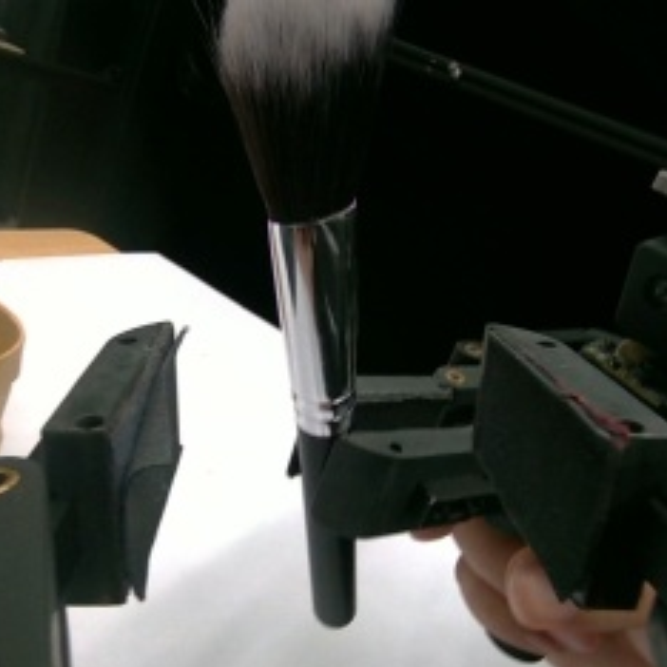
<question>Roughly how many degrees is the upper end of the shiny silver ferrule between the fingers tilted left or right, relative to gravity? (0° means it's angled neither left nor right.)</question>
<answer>24° left</answer>
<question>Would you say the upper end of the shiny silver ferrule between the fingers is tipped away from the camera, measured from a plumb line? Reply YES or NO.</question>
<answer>NO</answer>
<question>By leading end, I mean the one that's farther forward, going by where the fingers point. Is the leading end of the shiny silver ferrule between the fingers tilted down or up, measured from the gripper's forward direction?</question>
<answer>Down</answer>
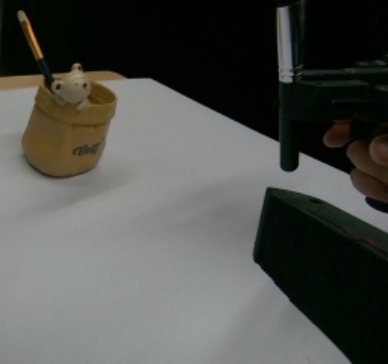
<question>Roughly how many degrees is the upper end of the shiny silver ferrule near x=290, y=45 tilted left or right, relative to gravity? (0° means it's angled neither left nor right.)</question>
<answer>29° left</answer>
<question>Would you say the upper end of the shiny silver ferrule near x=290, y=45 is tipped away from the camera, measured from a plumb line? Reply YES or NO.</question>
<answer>NO</answer>
